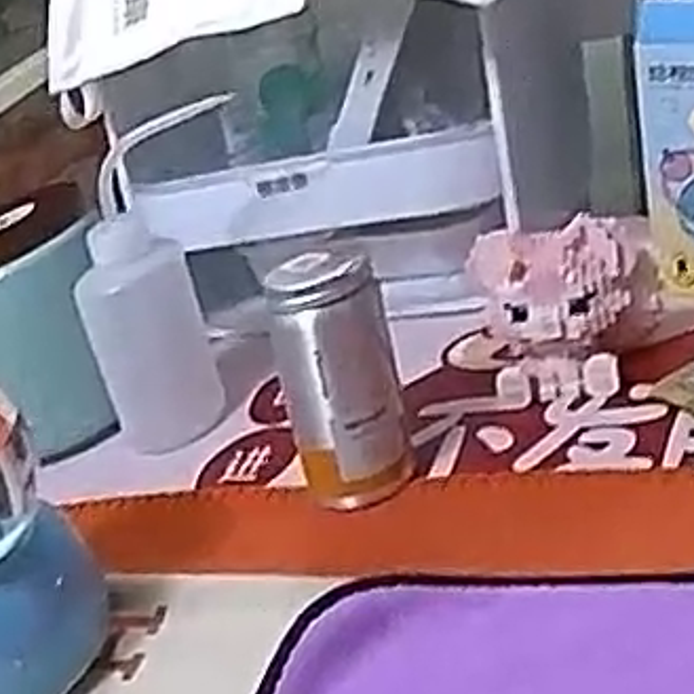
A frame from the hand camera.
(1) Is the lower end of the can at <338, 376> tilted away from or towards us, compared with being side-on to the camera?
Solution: Away.
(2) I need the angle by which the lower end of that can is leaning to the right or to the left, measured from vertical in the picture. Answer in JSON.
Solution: {"direction": "right", "degrees": 12}
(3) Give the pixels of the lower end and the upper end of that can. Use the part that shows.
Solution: <366, 504> and <314, 248>
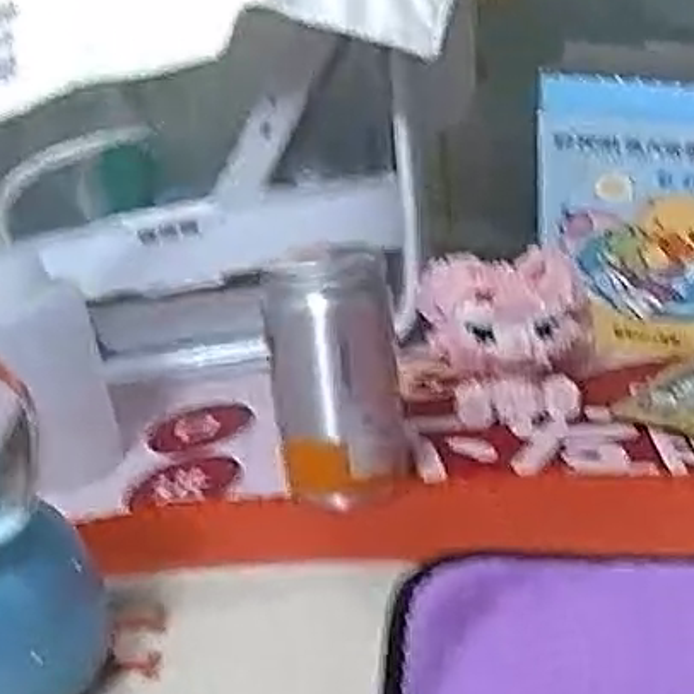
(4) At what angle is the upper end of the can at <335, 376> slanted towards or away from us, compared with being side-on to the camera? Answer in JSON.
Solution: {"direction": "towards", "degrees": 16}
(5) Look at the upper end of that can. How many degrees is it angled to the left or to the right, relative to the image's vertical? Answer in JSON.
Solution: {"direction": "left", "degrees": 6}
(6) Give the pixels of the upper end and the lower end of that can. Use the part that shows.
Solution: <322, 249> and <349, 505>
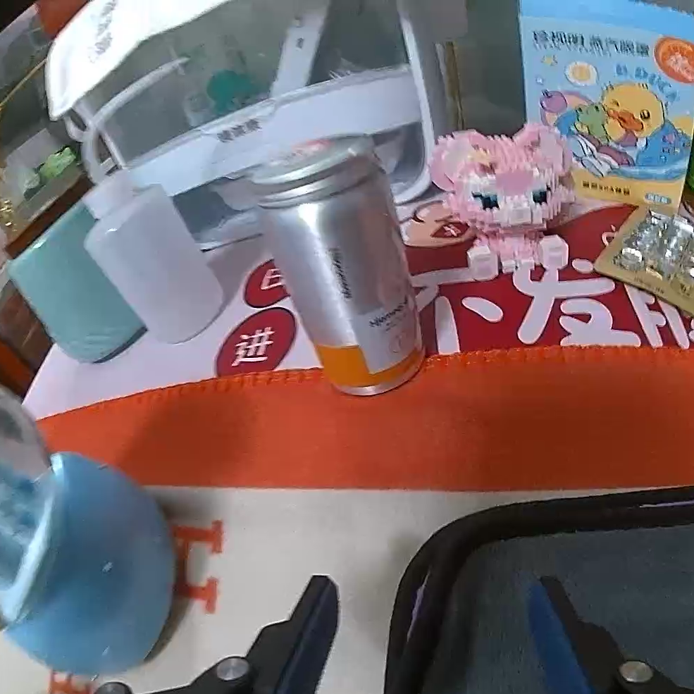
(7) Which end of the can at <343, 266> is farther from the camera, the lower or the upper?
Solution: Lower.
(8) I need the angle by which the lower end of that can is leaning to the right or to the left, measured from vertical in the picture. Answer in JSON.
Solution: {"direction": "right", "degrees": 18}
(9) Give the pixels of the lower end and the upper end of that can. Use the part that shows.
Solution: <385, 391> and <302, 143>
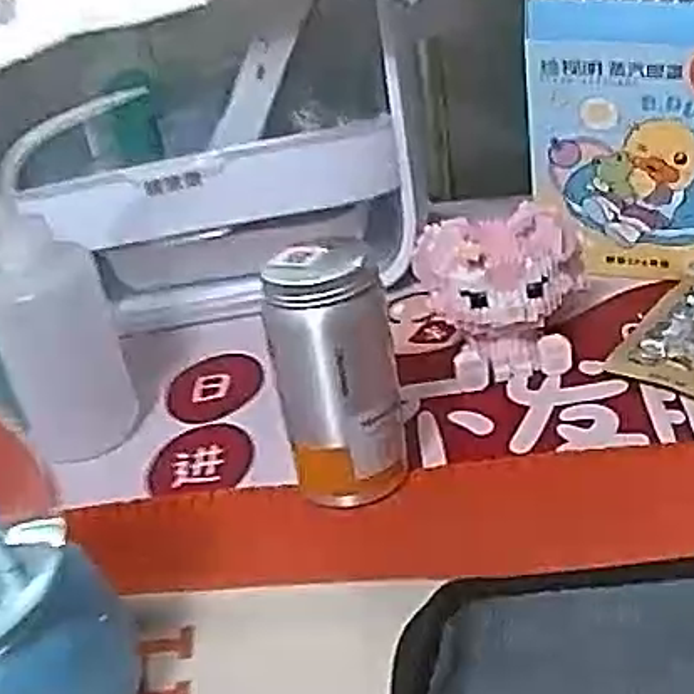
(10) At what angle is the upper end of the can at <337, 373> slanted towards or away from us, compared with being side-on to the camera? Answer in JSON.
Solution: {"direction": "towards", "degrees": 28}
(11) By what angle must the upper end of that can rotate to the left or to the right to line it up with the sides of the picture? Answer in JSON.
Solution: {"turn": "right", "degrees": 11}
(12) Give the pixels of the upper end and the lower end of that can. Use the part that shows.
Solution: <313, 242> and <362, 504>
